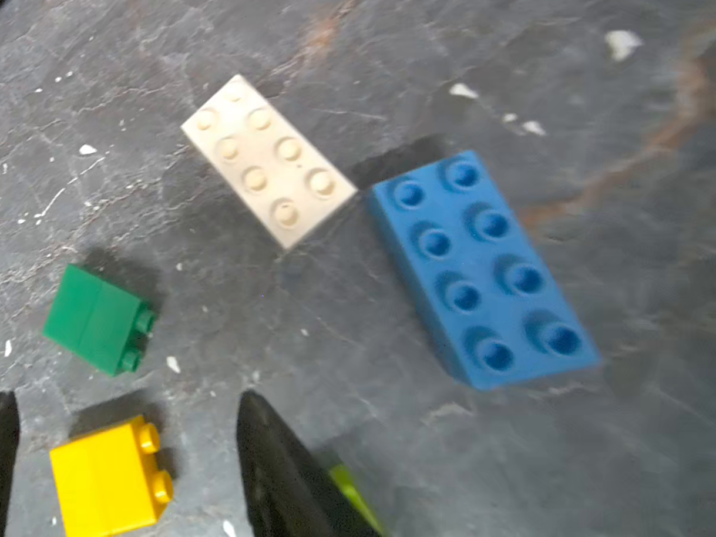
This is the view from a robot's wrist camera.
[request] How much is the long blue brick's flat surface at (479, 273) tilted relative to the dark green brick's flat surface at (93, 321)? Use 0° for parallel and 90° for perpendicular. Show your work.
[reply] Normal (right, down, forward): [0.10, -0.05, -0.99]
Other normal: [0.14, -0.07, -0.99]
Result: 2°
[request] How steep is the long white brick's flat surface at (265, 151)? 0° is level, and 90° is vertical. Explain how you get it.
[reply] Normal (right, down, forward): [0.13, -0.06, -0.99]
Up: [0.14, -0.06, -0.99]
Result: 1°
